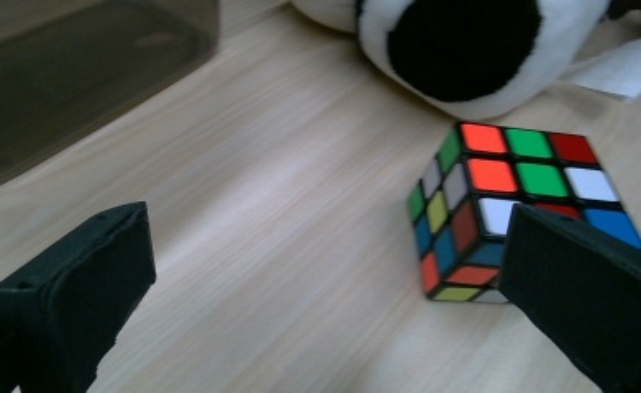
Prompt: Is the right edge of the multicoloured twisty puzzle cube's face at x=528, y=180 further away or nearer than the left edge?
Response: further away

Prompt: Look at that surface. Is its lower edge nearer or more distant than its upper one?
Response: nearer

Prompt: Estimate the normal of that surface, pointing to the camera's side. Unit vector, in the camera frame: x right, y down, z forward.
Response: x=0.11, y=-0.55, z=-0.83

